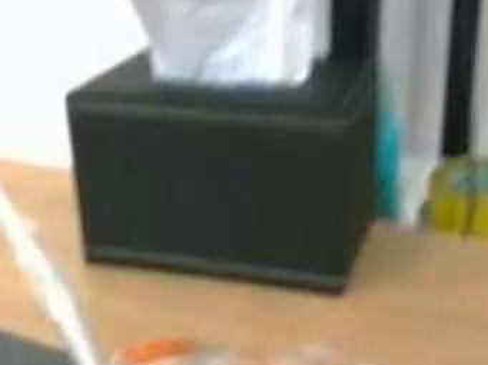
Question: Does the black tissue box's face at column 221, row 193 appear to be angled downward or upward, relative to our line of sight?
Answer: Down

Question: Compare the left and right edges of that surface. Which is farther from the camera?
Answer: Left

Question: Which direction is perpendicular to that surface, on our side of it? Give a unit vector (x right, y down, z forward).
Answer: x=-0.31, y=0.26, z=-0.91

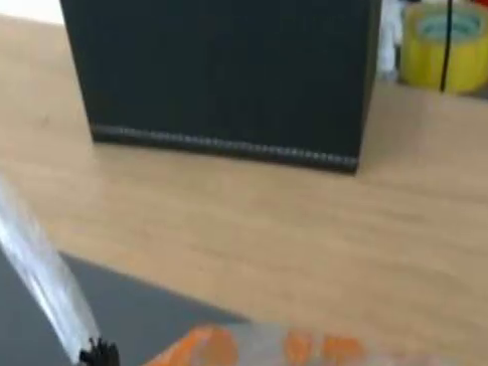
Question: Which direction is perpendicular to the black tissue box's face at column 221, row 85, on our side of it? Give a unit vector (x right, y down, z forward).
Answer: x=-0.26, y=0.45, z=-0.85

